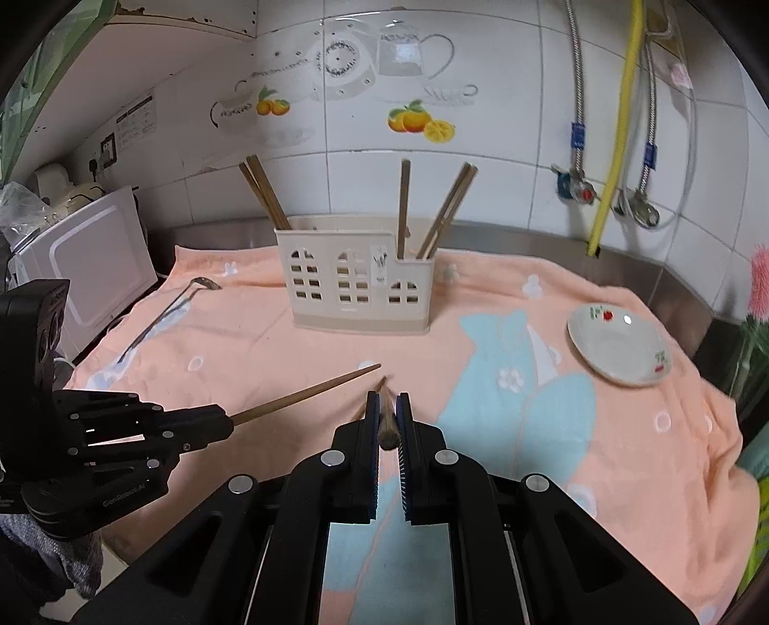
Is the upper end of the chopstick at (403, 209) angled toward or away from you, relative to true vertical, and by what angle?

24° toward me.

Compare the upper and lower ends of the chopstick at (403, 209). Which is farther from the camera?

The lower end.

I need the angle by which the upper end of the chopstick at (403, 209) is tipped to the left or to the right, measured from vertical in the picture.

4° to the right.

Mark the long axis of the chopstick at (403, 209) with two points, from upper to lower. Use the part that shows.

(406, 159) and (399, 259)

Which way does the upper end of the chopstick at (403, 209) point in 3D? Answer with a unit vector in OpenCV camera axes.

(0.01, -0.51, -0.86)

